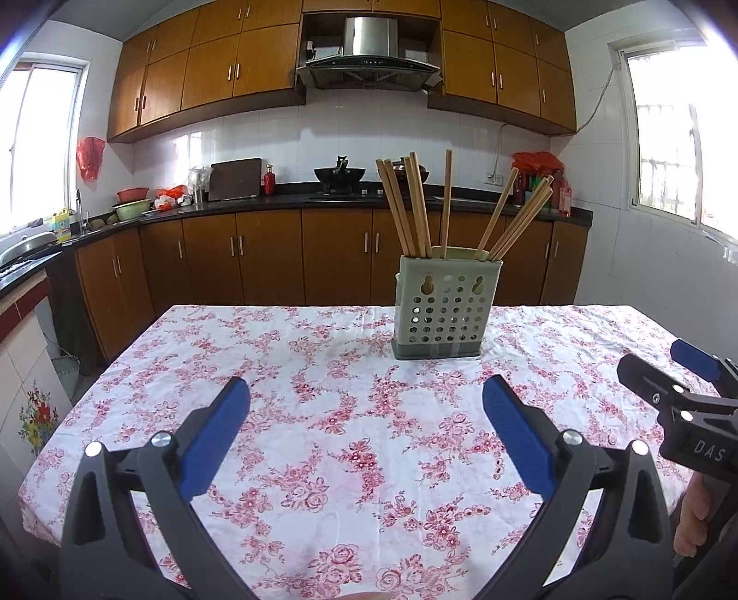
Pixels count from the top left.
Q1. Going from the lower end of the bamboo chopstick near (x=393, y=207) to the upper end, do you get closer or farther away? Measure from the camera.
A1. closer

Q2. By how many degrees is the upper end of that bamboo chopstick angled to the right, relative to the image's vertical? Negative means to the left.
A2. -16

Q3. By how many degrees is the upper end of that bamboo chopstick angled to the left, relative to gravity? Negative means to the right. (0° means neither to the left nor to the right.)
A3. 18

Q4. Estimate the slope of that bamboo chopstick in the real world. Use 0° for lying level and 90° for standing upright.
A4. 61 deg

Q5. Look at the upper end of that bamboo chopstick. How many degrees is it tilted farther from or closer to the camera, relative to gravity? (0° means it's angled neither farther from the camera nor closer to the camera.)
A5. 24 deg closer

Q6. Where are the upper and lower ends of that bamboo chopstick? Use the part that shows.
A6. (x=378, y=158) and (x=407, y=255)

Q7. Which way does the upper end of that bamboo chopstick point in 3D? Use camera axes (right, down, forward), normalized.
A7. (-0.29, -0.68, -0.67)

